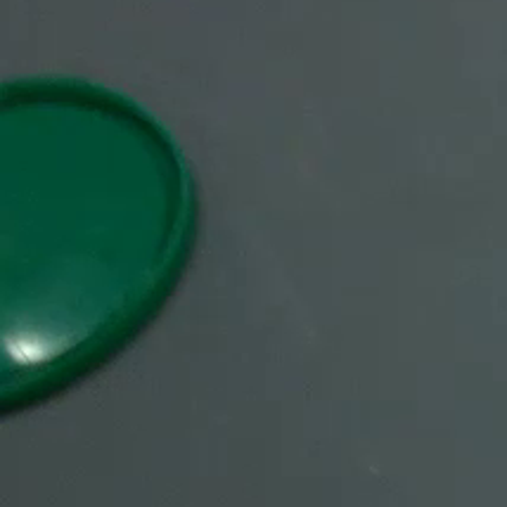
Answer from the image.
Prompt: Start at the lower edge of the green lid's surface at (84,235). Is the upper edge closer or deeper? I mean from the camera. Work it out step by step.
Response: Normal (right, down, forward): x=-0.32, y=-0.55, z=-0.77
Result: Deeper.

